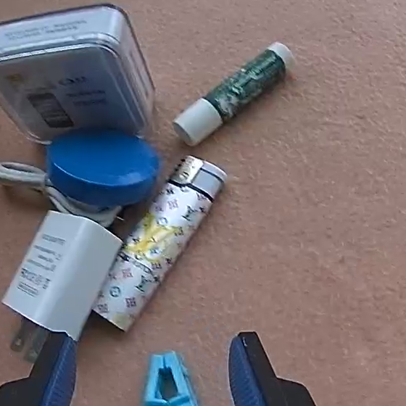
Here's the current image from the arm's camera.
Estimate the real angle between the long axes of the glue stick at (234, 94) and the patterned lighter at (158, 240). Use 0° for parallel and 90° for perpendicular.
19°
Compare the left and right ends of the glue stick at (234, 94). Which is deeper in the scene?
Right
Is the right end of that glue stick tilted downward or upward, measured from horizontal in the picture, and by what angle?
38° up
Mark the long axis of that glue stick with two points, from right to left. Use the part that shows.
(290, 51) and (179, 138)
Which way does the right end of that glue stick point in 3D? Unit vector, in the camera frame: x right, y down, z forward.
[0.75, -0.64, 0.18]
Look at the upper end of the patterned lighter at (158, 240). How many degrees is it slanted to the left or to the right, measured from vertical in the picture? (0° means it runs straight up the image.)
31° right
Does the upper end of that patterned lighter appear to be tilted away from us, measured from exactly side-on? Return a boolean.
True
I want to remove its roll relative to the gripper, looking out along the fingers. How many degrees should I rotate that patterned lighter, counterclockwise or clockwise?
Turn it 34° CCW
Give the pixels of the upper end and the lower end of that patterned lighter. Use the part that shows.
(207, 160) and (108, 321)
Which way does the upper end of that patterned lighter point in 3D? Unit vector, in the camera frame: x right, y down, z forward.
[0.49, -0.82, 0.29]
